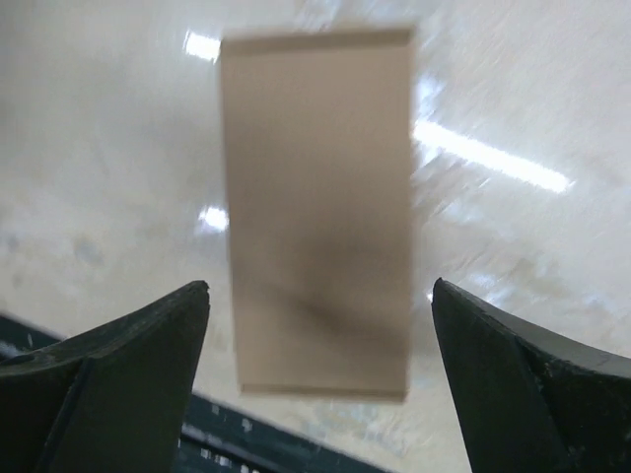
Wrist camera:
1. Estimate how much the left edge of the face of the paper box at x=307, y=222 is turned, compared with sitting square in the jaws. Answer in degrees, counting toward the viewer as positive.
-6
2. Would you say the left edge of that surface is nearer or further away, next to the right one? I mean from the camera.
Further away
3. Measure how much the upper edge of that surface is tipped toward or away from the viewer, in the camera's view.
Toward by 7°
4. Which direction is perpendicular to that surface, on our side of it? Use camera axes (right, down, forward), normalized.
[-0.13, 0.16, -0.98]
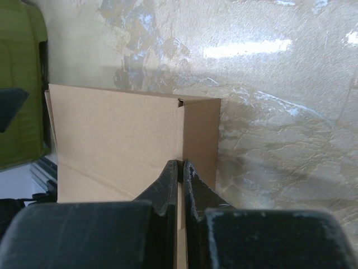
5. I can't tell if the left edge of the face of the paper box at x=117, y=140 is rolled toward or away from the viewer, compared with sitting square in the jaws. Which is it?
Away
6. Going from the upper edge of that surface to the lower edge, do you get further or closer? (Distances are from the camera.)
Further
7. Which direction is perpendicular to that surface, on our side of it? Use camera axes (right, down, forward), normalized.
[-0.61, 0.18, -0.77]
